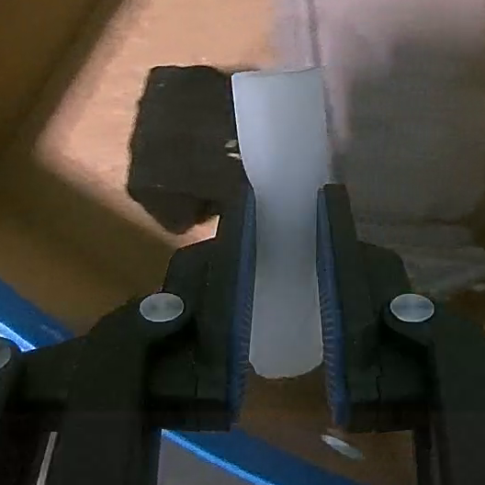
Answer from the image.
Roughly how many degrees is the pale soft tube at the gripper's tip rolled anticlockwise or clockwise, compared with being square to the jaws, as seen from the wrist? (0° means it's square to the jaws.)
Anticlockwise by 3 deg
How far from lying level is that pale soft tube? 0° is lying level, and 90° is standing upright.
13 deg
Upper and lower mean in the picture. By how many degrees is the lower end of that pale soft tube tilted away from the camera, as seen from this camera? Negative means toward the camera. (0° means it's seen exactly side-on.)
17
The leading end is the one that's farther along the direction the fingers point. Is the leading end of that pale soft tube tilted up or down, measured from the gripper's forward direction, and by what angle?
Up by 73 deg
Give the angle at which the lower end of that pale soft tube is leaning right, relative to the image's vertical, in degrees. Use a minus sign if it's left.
3
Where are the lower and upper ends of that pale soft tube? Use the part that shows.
(293, 377) and (278, 70)
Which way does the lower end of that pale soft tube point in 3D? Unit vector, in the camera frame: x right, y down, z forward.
(0.06, 0.95, 0.30)
